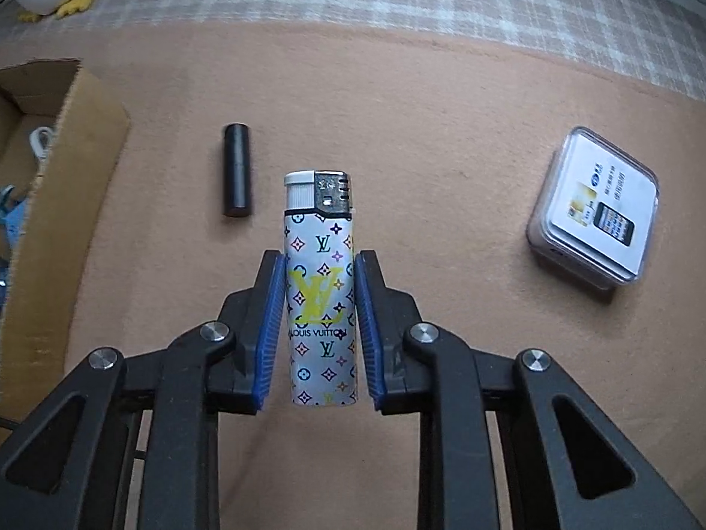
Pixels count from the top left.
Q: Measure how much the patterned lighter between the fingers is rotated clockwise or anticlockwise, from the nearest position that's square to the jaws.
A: 2 deg anticlockwise
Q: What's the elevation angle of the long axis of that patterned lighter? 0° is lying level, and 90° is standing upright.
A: 6 deg
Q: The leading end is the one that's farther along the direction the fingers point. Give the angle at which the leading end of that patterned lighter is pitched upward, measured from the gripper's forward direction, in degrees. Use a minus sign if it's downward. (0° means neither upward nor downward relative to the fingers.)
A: 57
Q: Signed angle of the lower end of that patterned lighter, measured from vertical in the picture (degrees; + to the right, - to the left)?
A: 2
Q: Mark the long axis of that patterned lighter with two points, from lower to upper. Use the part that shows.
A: (323, 405) and (316, 170)
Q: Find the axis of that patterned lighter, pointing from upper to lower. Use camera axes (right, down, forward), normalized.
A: (0.05, 1.00, -0.04)
